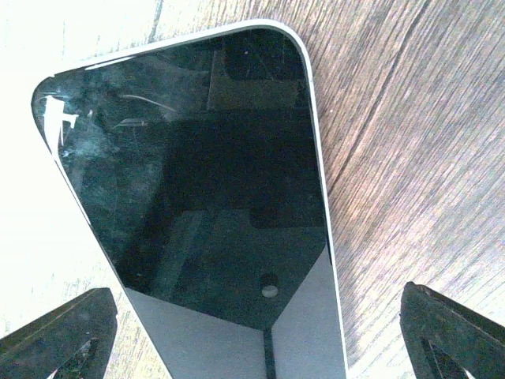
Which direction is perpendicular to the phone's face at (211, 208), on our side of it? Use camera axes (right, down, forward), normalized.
(0.01, 0.43, -0.90)
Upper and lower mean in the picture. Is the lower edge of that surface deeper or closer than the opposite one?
Deeper.
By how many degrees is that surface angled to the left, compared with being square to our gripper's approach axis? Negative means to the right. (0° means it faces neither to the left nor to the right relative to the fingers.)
-1
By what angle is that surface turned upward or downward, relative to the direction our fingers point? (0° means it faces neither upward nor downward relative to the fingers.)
1° down.
